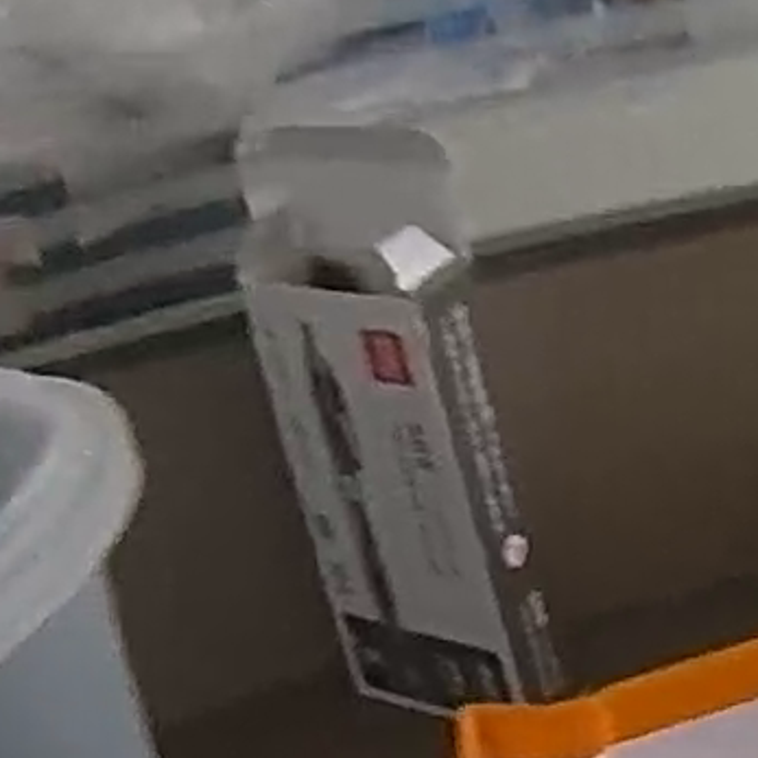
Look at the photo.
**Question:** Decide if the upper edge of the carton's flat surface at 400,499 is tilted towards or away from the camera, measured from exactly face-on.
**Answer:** towards the camera

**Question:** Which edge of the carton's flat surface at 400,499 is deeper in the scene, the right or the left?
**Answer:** the left edge

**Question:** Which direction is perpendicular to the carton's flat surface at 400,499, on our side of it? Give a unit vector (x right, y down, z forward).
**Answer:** (-0.67, 0.44, -0.60)

